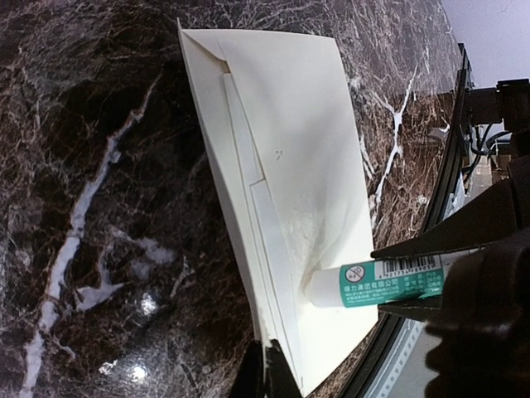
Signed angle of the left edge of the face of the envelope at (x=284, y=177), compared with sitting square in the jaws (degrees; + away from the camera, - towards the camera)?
-39
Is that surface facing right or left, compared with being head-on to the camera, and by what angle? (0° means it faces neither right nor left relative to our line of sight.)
44° right
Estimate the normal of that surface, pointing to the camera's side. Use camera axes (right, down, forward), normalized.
(0.64, 0.03, -0.77)
